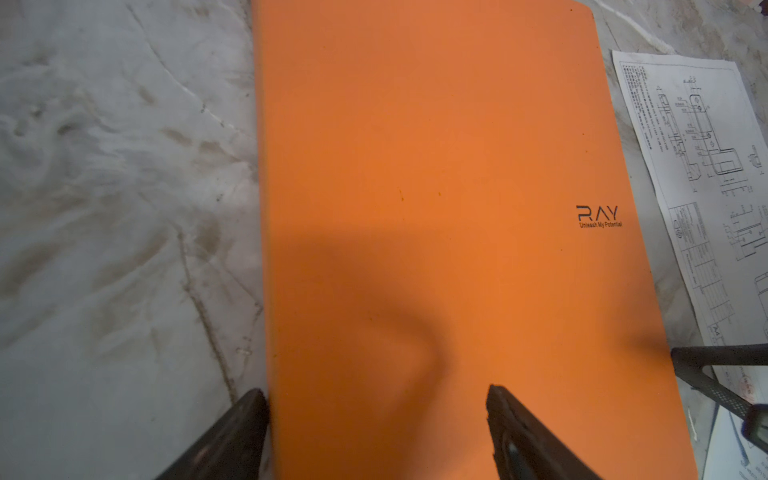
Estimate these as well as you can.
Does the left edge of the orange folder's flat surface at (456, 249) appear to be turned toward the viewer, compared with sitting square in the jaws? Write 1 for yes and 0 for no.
1
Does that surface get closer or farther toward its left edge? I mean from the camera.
Closer.
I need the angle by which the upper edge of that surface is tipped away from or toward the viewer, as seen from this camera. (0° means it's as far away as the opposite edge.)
11 degrees away.
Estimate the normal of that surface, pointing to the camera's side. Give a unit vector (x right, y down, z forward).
[0.32, -0.18, -0.93]
